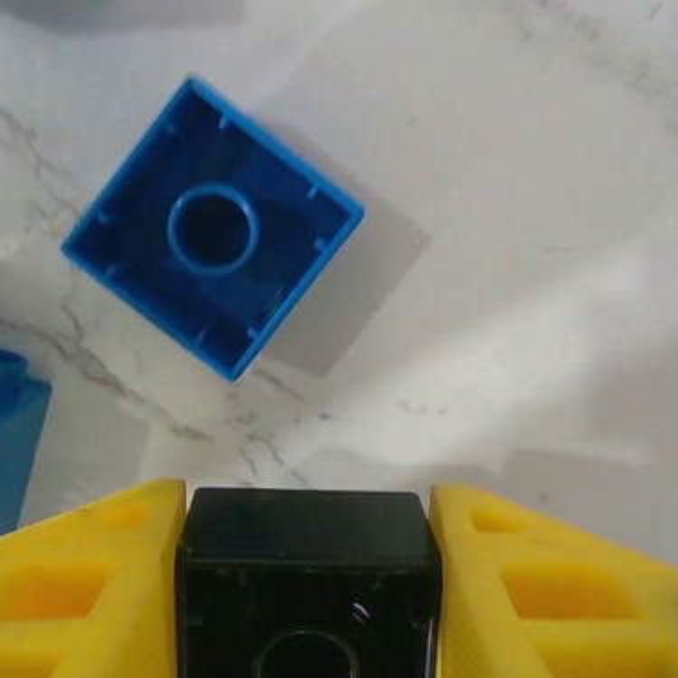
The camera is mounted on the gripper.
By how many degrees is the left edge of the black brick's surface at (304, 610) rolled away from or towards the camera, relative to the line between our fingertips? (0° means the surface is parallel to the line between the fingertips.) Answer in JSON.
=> {"direction": "towards", "degrees": 4}
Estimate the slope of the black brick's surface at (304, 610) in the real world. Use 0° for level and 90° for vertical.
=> 3 deg
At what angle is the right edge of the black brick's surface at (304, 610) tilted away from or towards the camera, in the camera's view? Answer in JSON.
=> {"direction": "away", "degrees": 4}
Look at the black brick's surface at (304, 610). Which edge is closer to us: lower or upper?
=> upper
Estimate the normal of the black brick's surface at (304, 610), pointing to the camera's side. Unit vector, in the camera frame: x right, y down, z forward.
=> [0.11, 0.20, -0.97]
